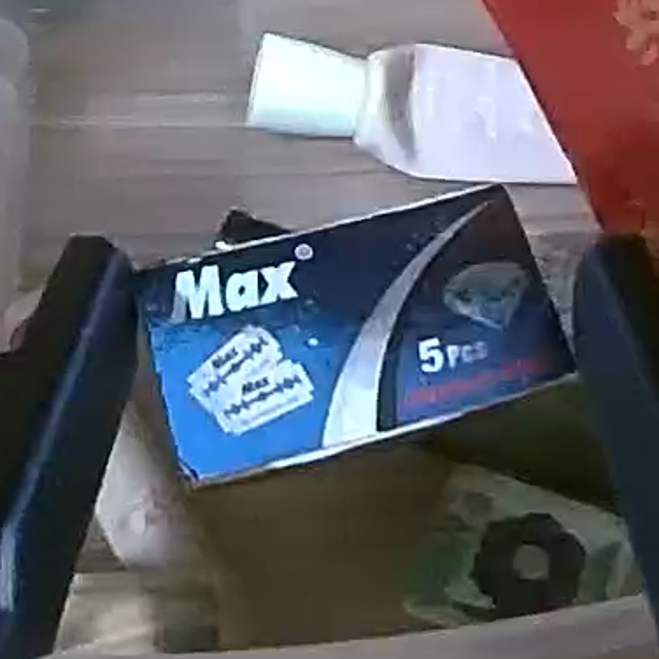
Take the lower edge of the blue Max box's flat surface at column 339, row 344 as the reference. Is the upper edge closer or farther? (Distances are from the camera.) Farther
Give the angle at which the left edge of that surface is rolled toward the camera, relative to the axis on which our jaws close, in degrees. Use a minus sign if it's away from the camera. 5
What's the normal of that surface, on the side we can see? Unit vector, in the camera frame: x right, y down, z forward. x=0.08, y=-0.33, z=-0.94
